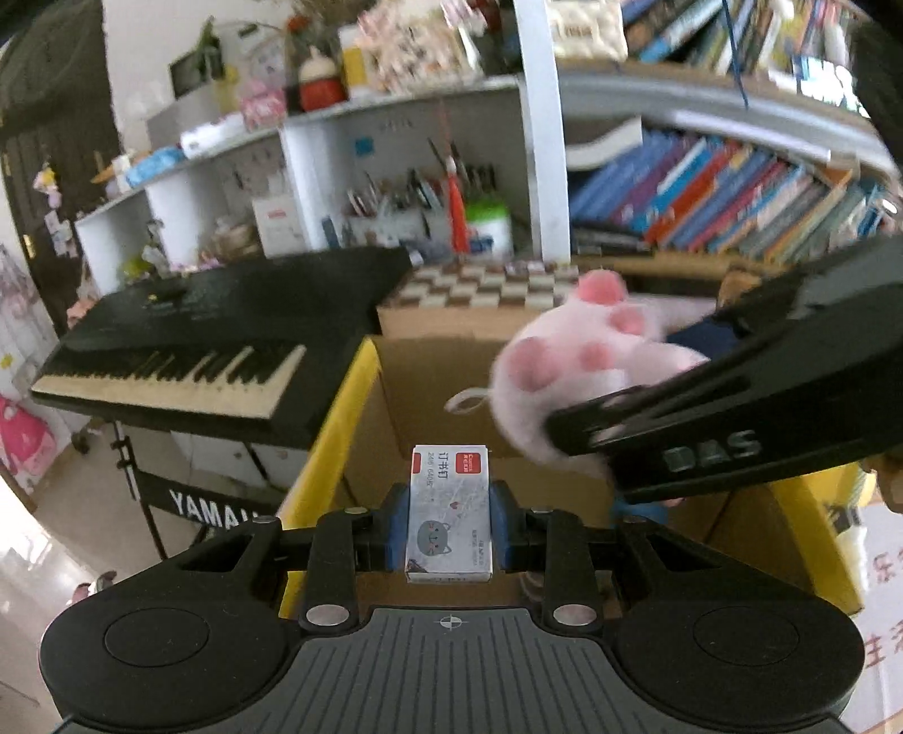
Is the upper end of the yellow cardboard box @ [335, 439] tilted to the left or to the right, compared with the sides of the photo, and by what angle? 23° to the right
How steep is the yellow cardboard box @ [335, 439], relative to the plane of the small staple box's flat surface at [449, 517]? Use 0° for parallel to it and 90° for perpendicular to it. 9°
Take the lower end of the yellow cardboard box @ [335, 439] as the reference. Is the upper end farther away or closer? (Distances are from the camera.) farther away
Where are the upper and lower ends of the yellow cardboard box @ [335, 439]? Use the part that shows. [377, 345] and [298, 535]
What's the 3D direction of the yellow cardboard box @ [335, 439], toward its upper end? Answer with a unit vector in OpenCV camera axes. (0.10, -0.57, 0.82)
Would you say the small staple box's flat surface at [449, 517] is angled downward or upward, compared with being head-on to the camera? upward
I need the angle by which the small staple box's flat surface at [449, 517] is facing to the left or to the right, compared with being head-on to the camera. 4° to the left
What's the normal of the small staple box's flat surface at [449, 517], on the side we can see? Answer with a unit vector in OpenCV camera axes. (-0.05, -0.72, -0.69)
